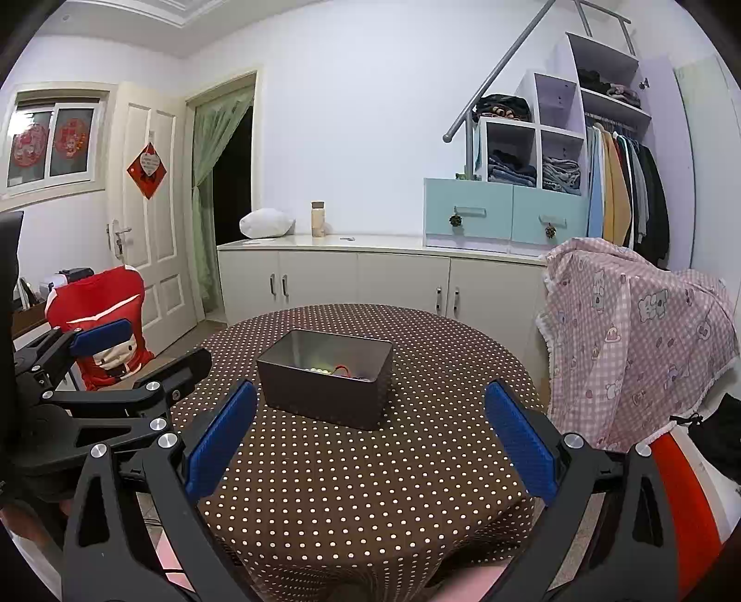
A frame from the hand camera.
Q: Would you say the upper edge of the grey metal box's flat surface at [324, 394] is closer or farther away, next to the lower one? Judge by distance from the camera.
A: Closer
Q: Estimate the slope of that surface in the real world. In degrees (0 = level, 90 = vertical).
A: 89°
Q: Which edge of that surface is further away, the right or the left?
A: Left
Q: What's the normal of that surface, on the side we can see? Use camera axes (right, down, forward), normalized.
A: [-0.26, 0.30, -0.92]
